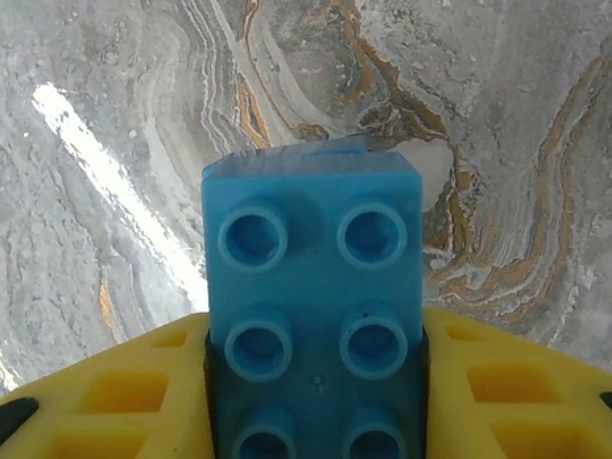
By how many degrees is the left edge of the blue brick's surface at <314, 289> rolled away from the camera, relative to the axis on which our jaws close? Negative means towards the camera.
0
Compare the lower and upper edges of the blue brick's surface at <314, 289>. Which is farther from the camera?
Lower
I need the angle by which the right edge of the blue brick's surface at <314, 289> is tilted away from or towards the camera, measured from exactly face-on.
0°
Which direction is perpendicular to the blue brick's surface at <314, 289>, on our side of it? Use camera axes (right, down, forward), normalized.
[-0.02, 0.24, -0.97]
